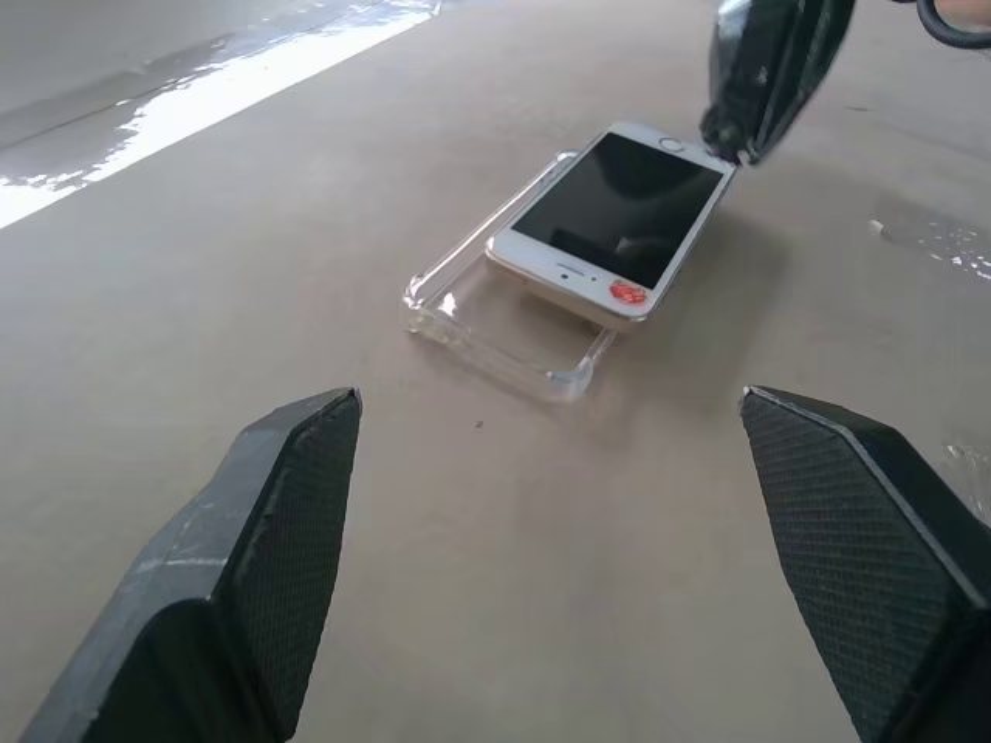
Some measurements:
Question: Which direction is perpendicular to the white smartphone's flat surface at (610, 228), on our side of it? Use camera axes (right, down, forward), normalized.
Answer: [0.12, -0.65, -0.75]

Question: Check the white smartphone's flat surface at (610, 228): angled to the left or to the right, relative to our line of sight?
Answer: to the right

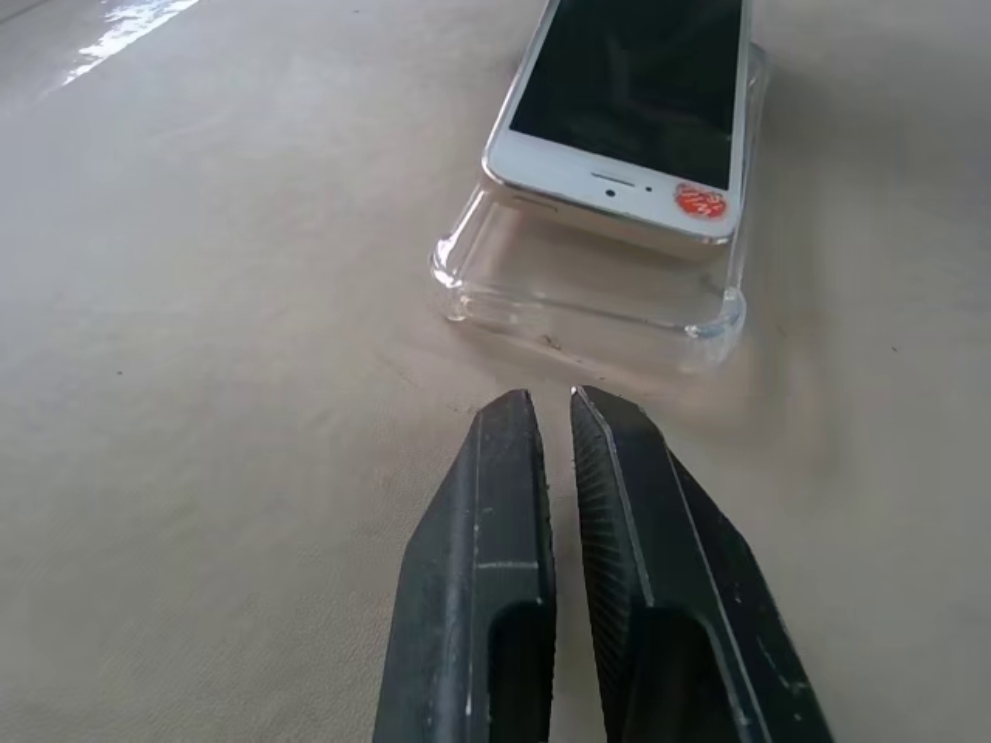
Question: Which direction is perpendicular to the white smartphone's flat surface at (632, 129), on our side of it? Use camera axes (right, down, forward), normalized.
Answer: [0.07, -0.51, -0.86]

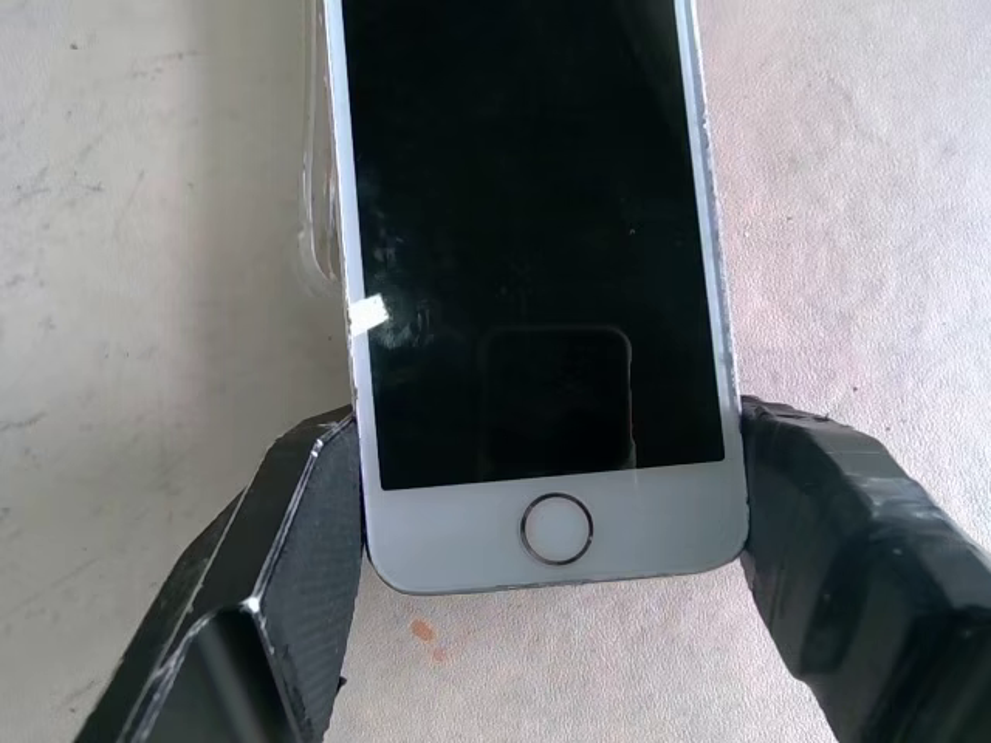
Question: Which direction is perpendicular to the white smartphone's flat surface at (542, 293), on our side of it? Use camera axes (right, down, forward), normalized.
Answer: [-0.01, -0.05, -1.00]

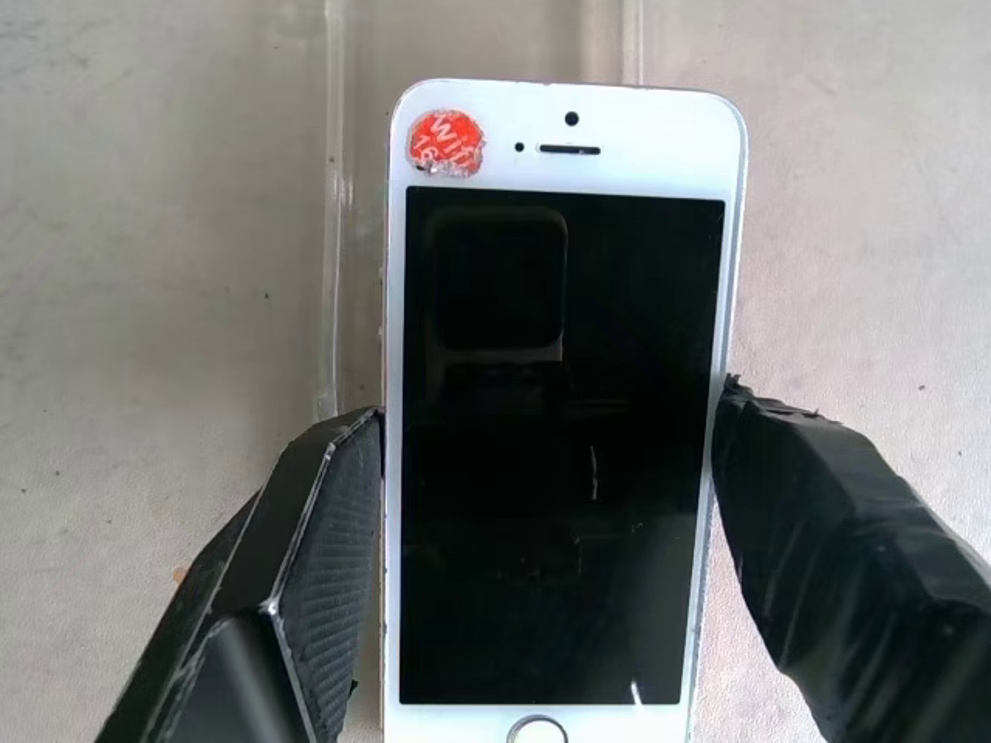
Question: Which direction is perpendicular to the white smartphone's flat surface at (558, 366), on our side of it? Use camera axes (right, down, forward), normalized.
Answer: [0.03, 0.06, -1.00]

